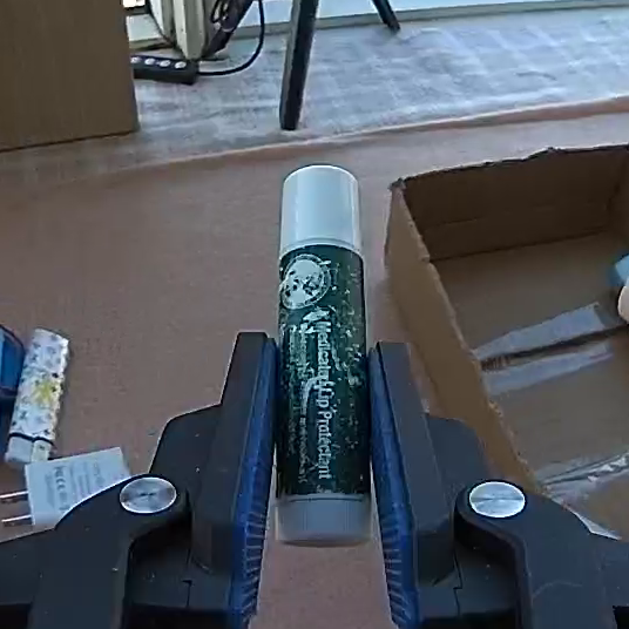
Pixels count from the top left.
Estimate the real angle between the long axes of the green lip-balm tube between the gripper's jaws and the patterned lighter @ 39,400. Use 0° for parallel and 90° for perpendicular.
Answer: 13 degrees.
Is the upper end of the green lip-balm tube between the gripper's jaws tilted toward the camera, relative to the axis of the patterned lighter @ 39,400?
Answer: Yes.
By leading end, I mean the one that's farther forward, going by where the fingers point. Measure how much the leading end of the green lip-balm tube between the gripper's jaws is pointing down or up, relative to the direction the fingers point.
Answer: 35 degrees up.
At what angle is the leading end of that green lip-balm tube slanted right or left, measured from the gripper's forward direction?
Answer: 0 degrees.
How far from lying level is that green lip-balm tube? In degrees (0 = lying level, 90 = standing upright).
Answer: 13 degrees.
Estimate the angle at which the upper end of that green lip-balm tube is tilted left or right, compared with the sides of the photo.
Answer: 0 degrees.
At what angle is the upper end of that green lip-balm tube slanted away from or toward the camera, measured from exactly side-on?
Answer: 27 degrees away.
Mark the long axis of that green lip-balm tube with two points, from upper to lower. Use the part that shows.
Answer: 322,164 and 322,546
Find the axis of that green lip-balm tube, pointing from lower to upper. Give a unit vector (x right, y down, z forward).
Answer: (0.01, -0.88, 0.47)
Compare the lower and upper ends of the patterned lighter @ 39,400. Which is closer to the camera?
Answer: Lower.
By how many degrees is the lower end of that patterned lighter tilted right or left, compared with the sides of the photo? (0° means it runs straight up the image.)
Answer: 10 degrees left.
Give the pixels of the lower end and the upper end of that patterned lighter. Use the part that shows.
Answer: 28,469 and 52,331
